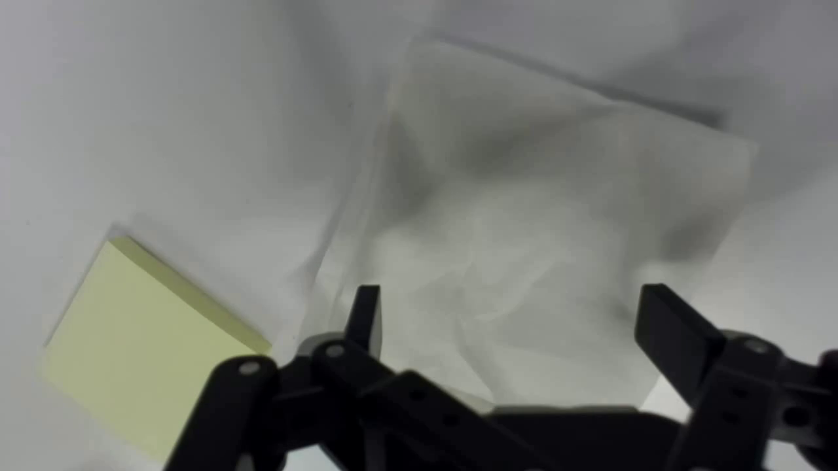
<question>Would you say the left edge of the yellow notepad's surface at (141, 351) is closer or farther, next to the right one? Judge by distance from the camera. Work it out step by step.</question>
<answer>Normal (right, down, forward): (-0.14, 0.26, -0.96)
Result: farther</answer>
